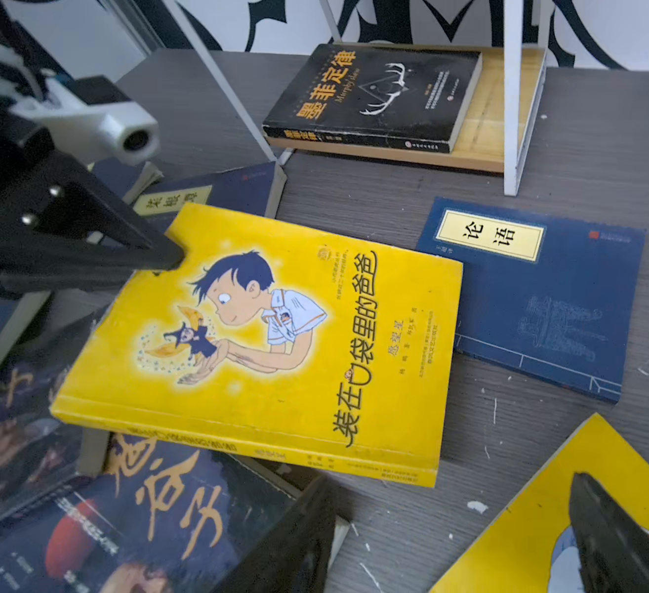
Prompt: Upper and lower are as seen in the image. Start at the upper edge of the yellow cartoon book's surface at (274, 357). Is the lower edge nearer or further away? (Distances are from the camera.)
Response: nearer

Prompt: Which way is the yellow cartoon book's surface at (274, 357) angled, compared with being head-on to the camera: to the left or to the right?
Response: left

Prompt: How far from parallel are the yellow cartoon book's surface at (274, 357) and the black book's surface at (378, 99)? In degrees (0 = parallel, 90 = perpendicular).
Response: 15°

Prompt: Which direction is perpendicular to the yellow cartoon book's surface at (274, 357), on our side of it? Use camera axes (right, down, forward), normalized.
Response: [-0.18, -0.48, -0.86]

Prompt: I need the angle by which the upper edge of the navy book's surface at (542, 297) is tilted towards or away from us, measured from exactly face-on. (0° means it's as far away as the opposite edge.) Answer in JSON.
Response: {"direction": "away", "degrees": 26}

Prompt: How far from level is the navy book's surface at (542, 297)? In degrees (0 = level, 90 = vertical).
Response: 7°

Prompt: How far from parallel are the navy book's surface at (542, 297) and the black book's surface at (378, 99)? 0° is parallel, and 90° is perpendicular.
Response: 4°

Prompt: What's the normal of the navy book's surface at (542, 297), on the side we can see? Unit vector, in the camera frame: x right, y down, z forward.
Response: [-0.48, -0.44, -0.76]

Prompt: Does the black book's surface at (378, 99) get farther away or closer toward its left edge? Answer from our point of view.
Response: farther away

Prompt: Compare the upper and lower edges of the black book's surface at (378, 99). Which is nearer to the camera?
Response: lower

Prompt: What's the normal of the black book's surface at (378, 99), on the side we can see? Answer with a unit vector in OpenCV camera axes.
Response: [-0.42, -0.48, -0.77]

